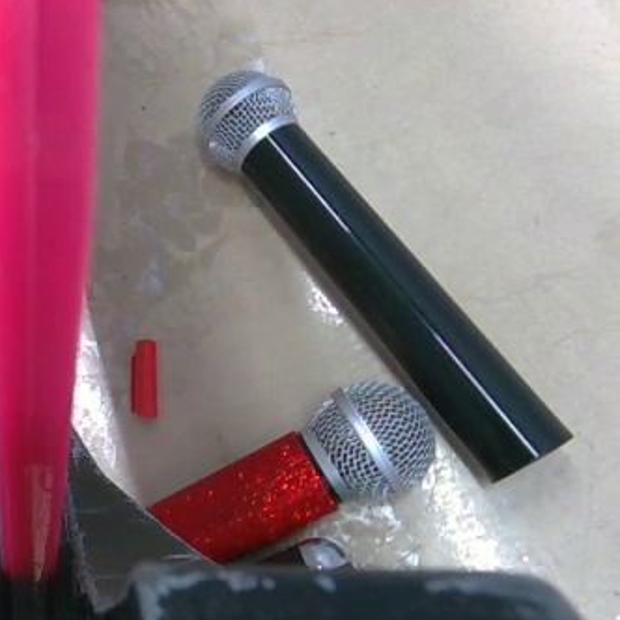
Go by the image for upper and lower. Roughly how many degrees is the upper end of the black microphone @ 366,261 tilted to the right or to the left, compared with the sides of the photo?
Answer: 40 degrees left
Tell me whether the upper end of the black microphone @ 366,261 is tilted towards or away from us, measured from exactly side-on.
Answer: away
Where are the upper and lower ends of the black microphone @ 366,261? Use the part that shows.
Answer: 216,83 and 532,461
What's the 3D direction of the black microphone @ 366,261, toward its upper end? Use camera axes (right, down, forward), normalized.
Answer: [-0.58, -0.79, 0.23]
